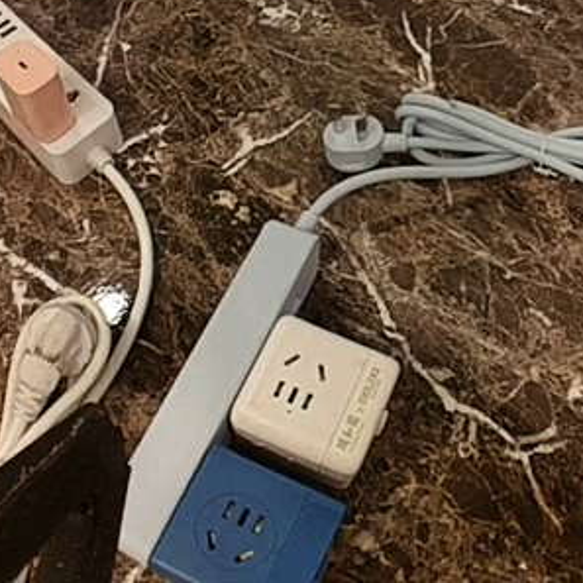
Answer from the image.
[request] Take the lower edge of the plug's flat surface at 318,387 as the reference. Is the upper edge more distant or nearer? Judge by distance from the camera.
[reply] more distant
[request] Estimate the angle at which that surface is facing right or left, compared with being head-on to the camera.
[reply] right by 2°
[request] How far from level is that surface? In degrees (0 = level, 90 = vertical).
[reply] 2°
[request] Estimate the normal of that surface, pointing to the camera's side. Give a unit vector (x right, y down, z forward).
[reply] (0.00, -0.44, -0.90)
